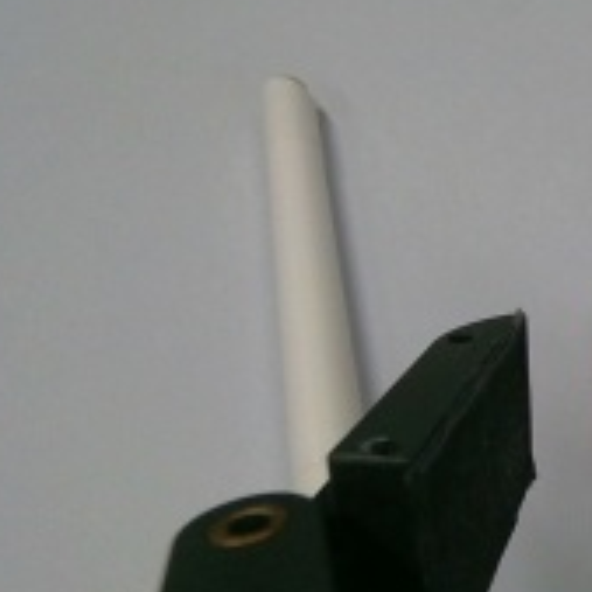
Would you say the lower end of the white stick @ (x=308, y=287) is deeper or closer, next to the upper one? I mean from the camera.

Closer

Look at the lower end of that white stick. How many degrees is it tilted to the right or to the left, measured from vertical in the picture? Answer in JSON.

{"direction": "right", "degrees": 6}

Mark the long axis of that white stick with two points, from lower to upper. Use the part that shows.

(x=328, y=489) and (x=288, y=79)

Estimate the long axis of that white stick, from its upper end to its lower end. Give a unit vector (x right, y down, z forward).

x=0.06, y=0.76, z=-0.65

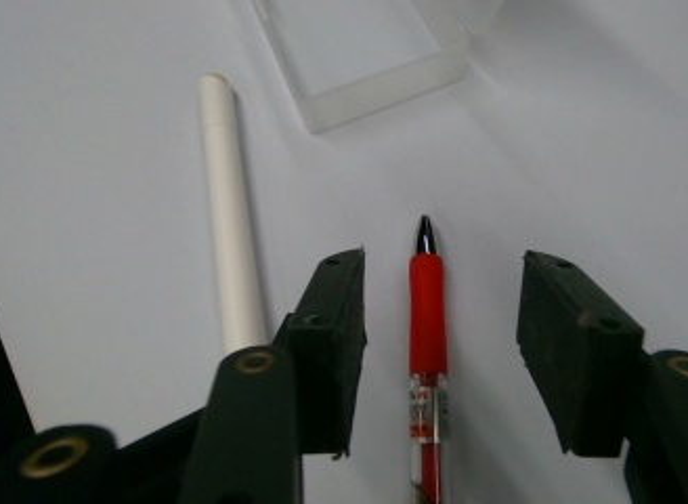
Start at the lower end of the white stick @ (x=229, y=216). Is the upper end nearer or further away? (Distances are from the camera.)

Further away

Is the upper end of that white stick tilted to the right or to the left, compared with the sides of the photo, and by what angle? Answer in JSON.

{"direction": "left", "degrees": 6}

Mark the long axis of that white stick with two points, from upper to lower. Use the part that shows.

(x=214, y=74) and (x=245, y=350)

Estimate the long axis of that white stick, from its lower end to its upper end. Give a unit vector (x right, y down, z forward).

x=-0.19, y=-0.91, z=0.38

